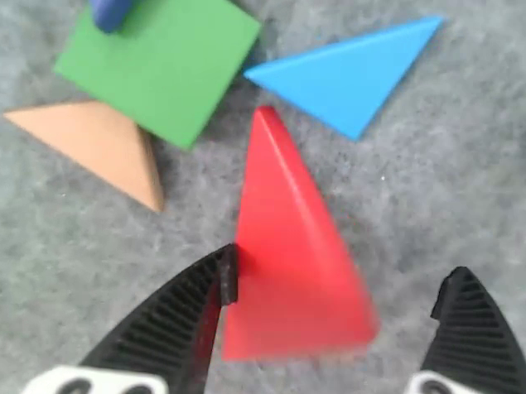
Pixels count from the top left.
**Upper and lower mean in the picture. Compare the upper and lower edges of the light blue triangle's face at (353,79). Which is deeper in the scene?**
the lower edge

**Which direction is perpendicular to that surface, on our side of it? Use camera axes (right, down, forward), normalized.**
x=-0.04, y=0.44, z=-0.90

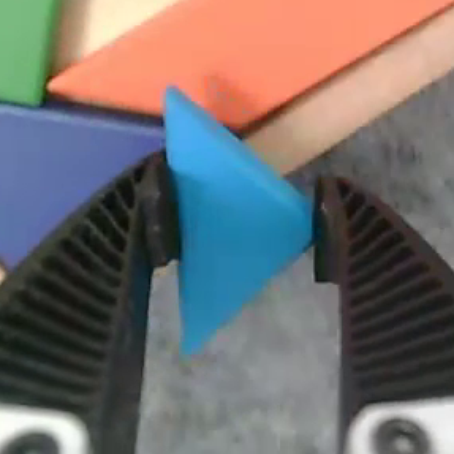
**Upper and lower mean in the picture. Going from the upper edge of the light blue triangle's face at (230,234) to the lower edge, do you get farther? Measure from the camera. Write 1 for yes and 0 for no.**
1

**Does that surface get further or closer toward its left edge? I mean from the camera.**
further

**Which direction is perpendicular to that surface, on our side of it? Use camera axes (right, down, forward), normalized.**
x=-0.29, y=0.48, z=-0.83

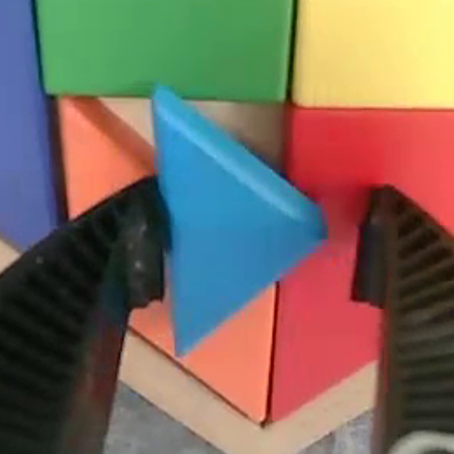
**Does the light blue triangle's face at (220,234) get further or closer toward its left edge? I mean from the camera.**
further

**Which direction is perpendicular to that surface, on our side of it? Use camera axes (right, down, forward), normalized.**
x=-0.25, y=0.60, z=-0.76

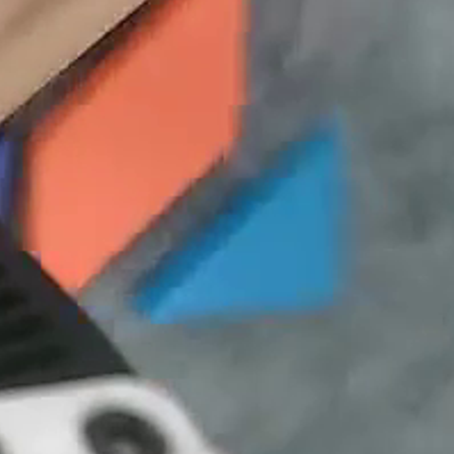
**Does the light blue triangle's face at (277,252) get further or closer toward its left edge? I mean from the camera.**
closer

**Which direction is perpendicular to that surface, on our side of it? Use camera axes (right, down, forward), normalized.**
x=0.36, y=0.47, z=-0.80

